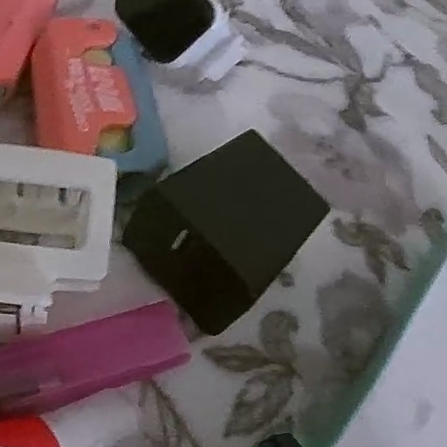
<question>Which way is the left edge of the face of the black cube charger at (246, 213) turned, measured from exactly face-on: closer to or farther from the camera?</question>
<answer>Closer to the camera</answer>
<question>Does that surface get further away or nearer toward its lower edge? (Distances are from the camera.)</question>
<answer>Nearer</answer>
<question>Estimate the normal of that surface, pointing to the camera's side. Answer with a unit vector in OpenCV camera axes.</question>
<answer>x=0.43, y=-0.53, z=-0.73</answer>
